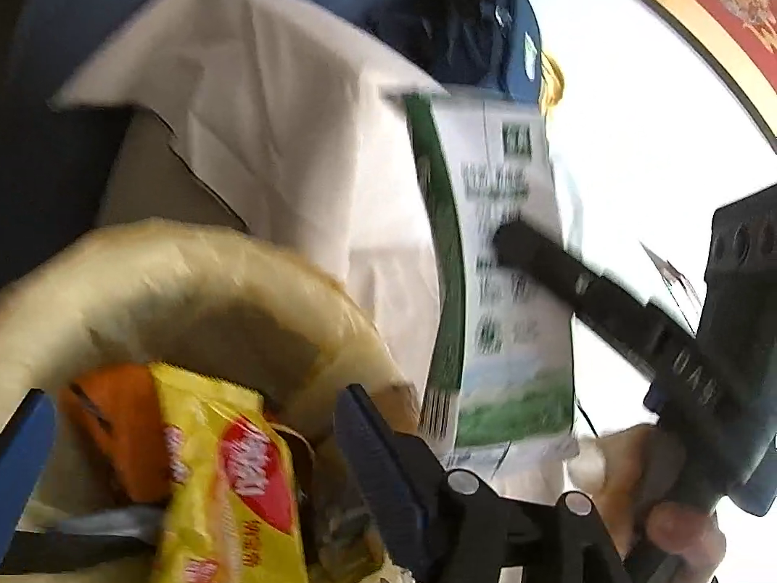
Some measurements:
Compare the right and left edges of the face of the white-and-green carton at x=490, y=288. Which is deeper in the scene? The right edge
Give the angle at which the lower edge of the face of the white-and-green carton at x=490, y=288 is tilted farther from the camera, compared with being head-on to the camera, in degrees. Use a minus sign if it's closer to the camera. -5
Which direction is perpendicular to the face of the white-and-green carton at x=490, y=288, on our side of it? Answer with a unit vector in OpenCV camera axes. (0.19, -0.07, -0.98)
